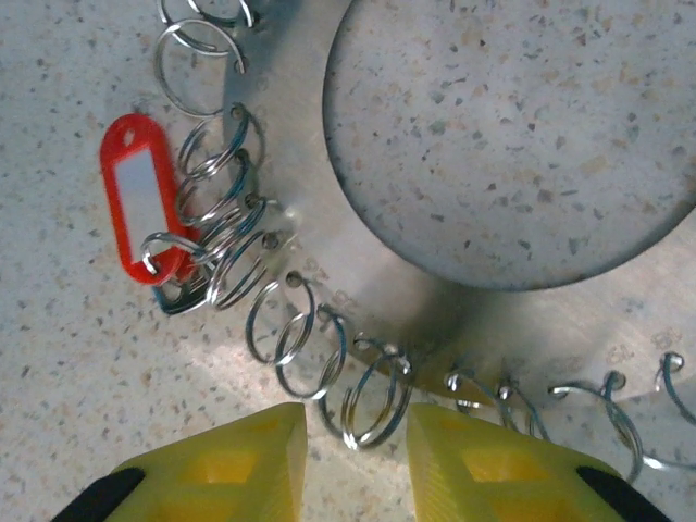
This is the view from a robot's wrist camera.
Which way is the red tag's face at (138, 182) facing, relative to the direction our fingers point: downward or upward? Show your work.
Normal (right, down, forward): (-0.27, -0.01, -0.96)
Fingers: (0.01, -0.43, 0.90)
Result: Up.

